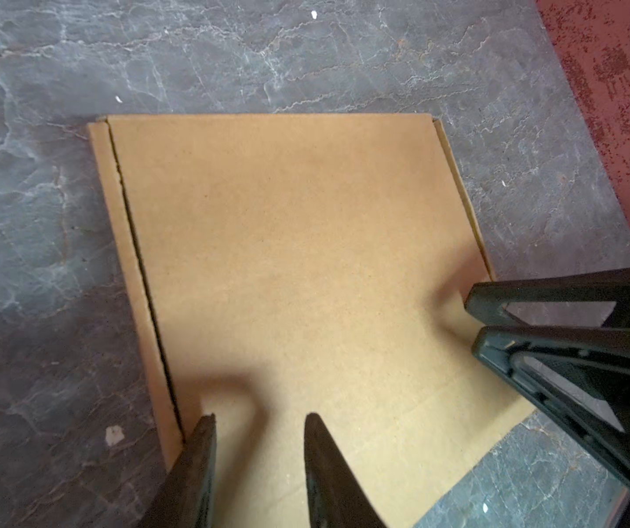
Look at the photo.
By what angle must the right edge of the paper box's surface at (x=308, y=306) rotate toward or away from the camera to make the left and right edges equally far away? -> turn it toward the camera by 32 degrees
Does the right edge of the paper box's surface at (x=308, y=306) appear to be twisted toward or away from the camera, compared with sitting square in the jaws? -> away
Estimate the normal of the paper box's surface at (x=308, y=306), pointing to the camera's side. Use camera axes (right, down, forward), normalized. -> (0.55, -0.23, -0.81)
